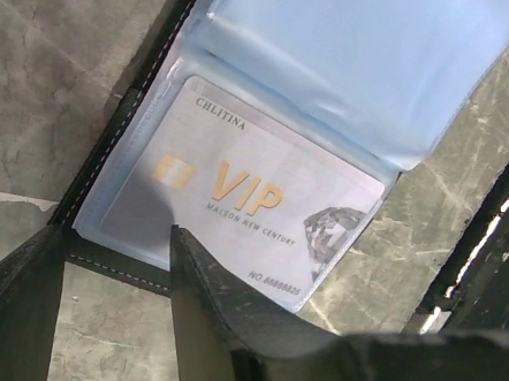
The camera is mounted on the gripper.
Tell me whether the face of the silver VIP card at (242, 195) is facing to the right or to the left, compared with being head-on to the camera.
Right

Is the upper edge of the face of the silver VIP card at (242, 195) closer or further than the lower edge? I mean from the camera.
Closer

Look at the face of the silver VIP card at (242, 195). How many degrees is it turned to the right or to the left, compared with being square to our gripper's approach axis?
Right by 14°

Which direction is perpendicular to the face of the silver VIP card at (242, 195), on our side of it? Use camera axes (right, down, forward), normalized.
[0.41, 0.46, -0.79]

